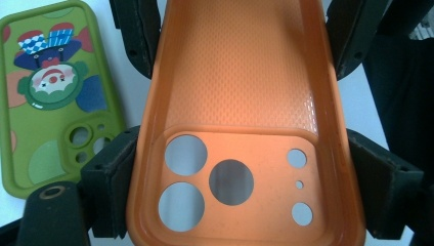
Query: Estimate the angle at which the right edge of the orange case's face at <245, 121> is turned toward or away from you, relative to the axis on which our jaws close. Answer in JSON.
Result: {"direction": "none", "degrees": 0}
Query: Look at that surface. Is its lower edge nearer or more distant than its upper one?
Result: Nearer.
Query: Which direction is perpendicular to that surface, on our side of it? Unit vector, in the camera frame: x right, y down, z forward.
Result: [-0.01, -0.41, -0.91]
